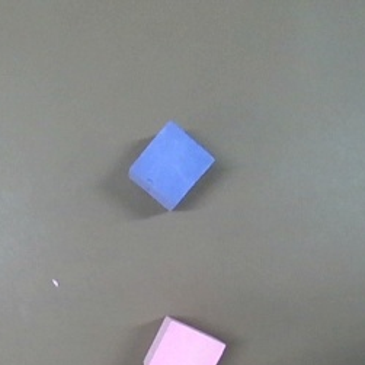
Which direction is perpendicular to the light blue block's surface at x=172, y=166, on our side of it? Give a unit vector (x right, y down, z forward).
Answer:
x=0.13, y=0.00, z=-0.99
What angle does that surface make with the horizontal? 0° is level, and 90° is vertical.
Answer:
7 degrees
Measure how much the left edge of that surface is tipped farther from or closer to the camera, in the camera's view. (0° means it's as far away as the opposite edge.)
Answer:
6 degrees closer to the camera
